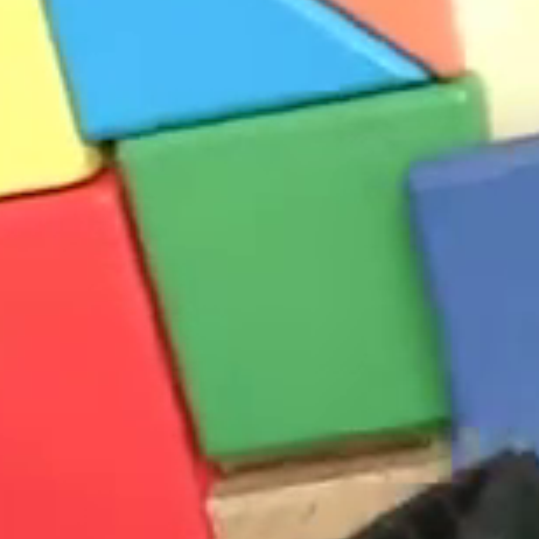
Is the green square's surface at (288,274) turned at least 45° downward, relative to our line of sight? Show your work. Normal (right, down, forward): (-0.23, 0.35, -0.91)
Result: no
